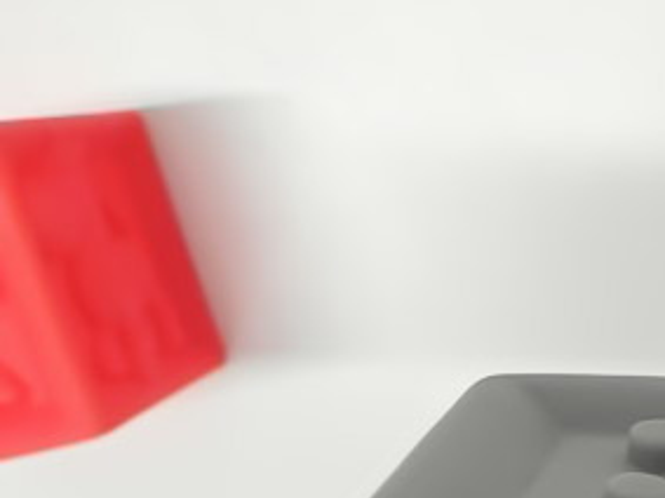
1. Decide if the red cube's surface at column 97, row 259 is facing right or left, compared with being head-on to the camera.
Right
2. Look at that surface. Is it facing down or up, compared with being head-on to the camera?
Up
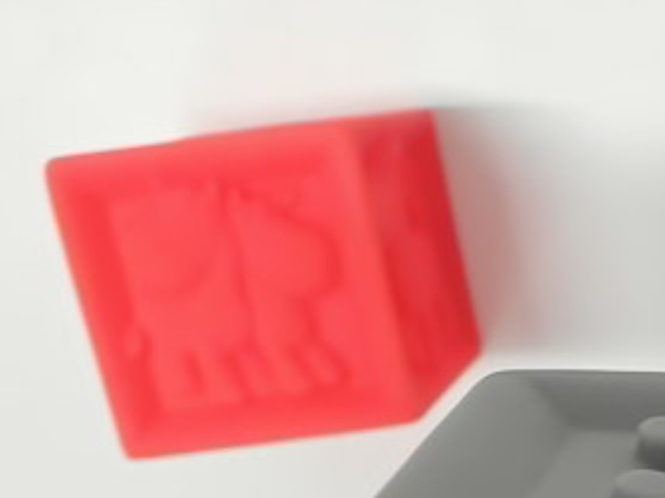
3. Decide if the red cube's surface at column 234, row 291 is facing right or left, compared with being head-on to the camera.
Left
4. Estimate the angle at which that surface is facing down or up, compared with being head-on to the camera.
10° down
